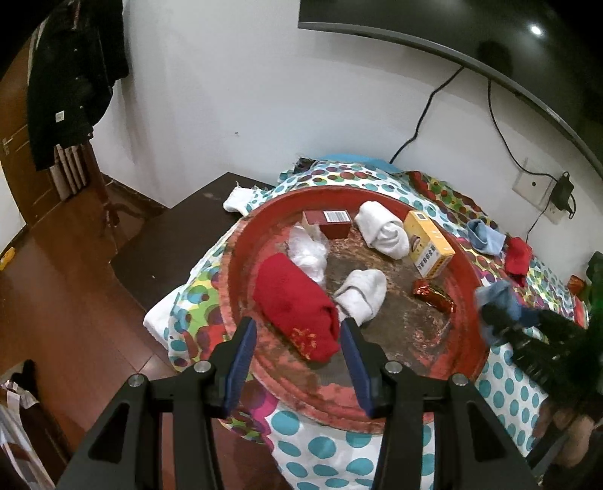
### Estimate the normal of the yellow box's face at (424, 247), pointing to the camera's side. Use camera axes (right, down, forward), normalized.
[-0.97, 0.07, -0.24]

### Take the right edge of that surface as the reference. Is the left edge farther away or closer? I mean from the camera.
farther away

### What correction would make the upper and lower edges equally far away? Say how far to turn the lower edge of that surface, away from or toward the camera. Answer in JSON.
{"turn": "toward", "degrees": 5}

